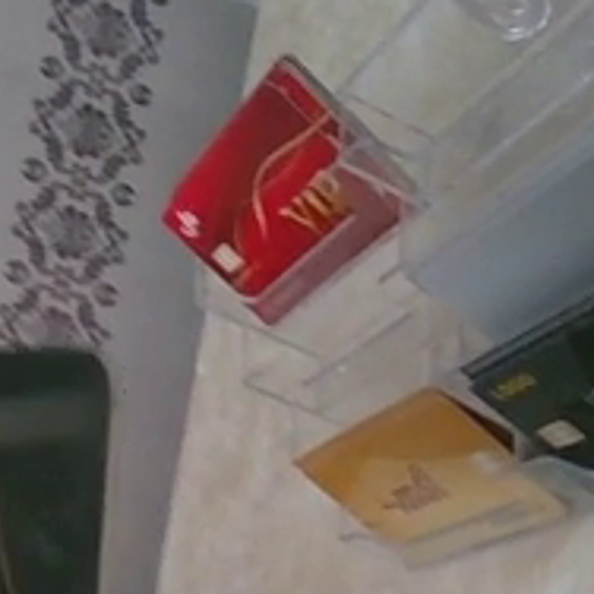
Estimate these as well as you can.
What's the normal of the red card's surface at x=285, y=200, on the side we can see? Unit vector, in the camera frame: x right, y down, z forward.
x=-0.56, y=0.58, z=-0.59
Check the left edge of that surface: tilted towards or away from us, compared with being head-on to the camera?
Away.
